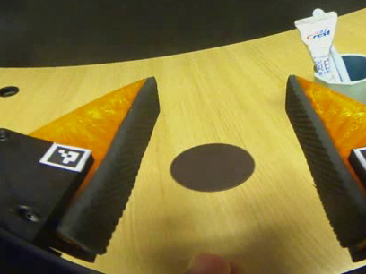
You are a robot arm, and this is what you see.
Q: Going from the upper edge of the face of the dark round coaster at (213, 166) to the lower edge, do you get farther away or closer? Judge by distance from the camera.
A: closer
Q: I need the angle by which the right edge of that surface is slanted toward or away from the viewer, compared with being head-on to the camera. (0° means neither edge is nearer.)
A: toward by 6°
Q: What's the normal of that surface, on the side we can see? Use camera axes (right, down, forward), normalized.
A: [-0.13, -0.69, -0.72]
